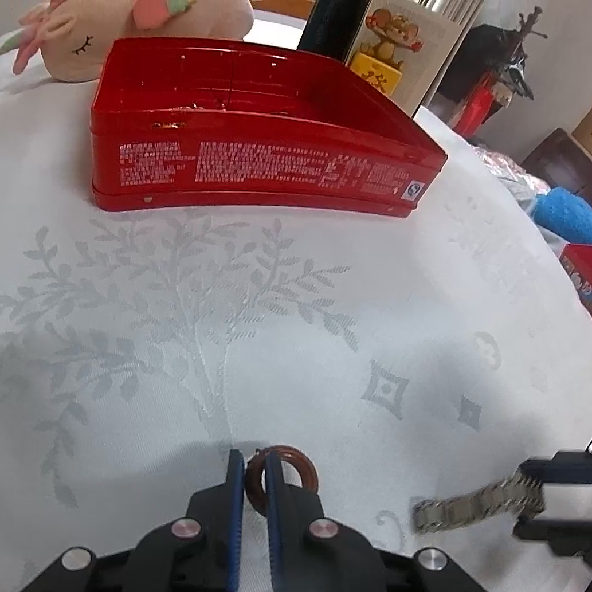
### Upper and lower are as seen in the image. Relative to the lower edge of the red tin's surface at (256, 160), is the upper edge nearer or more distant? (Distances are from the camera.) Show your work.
Normal (right, down, forward): (0.30, 0.79, -0.53)
Result: nearer

